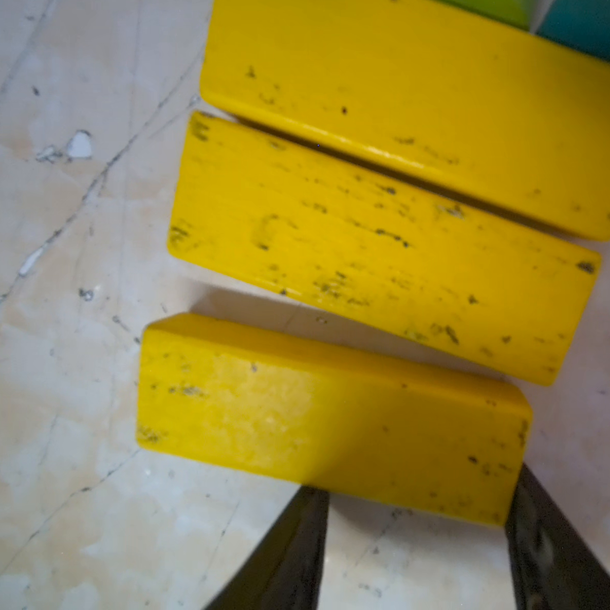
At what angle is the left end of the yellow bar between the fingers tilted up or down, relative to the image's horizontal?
12 degrees up
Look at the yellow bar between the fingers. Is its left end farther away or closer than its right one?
Farther away
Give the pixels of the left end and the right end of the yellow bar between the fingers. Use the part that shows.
x=125, y=376 and x=528, y=465
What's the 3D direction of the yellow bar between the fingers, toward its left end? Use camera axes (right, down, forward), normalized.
x=-0.94, y=-0.21, z=0.27
